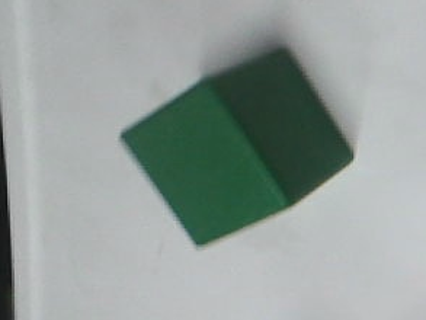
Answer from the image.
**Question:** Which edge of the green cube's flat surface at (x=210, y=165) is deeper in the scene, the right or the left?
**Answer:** the left edge

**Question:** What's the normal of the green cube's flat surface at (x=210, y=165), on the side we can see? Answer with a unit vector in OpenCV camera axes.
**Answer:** (-0.61, 0.39, -0.69)

